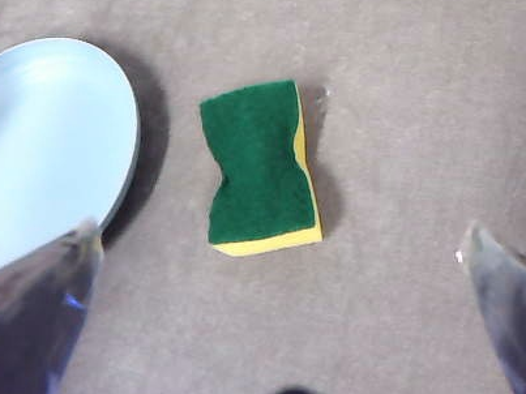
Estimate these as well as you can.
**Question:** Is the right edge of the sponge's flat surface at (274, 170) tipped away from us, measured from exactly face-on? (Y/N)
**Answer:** N

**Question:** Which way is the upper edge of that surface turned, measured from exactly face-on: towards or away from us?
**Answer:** Away.

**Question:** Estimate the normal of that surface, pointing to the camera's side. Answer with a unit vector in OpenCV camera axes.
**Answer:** (-0.41, -0.22, -0.88)

